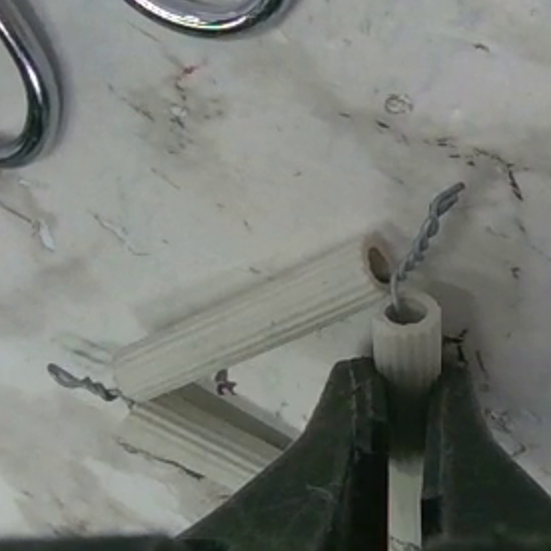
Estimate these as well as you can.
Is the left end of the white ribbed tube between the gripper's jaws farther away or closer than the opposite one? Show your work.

Ends: left (115, 383); right (392, 260)
Axis, right to left (right, down, forward): [-0.74, 0.35, 0.58]
Result: farther away

